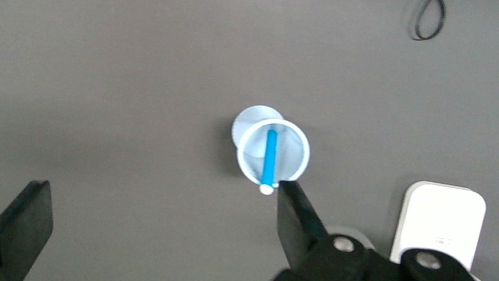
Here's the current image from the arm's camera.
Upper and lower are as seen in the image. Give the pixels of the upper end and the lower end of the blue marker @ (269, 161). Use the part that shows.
(273, 129) and (265, 194)
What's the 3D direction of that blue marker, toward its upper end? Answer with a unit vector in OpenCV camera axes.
x=0.14, y=-0.74, z=0.65
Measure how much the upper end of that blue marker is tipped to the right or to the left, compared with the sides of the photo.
right by 7 degrees
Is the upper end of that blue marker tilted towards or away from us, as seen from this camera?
away
